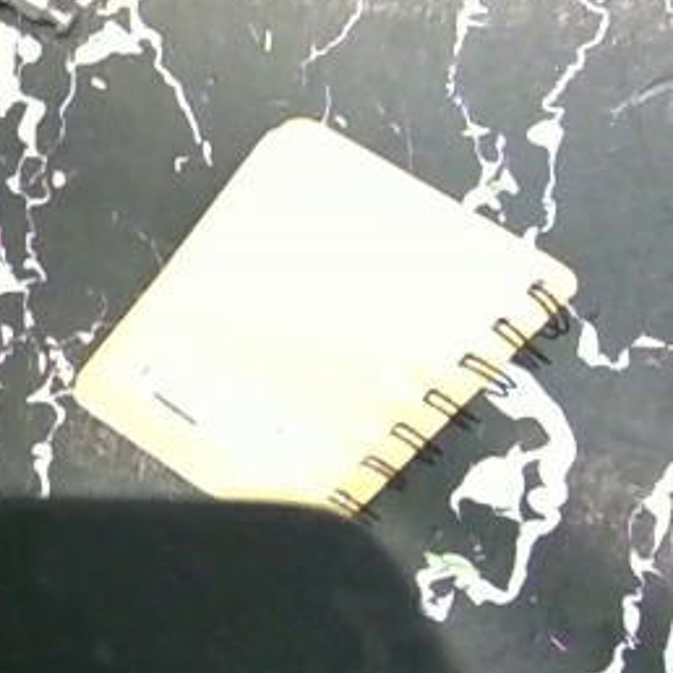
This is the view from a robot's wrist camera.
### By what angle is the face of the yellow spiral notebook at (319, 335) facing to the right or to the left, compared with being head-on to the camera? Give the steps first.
Normal (right, down, forward): x=0.01, y=0.10, z=-1.00
Result: 0°

